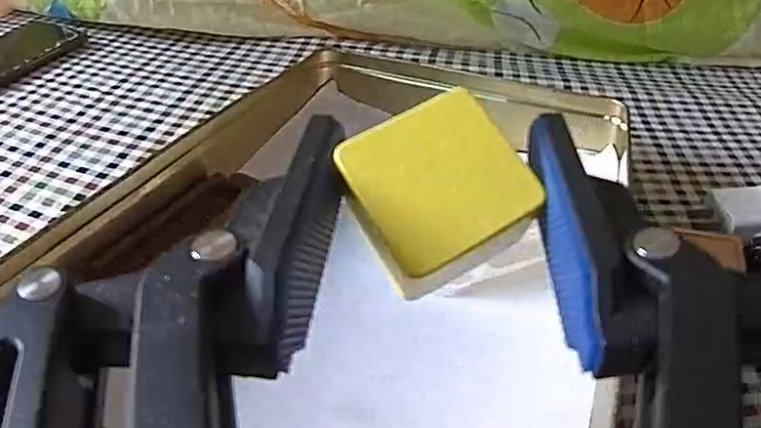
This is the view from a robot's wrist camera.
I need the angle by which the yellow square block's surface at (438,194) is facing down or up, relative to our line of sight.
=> 21° up.
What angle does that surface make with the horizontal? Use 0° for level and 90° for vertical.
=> 36°.
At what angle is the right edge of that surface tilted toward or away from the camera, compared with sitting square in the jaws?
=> 2° toward the camera.
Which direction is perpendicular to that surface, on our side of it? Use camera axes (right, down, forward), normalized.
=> x=-0.09, y=-0.33, z=-0.94
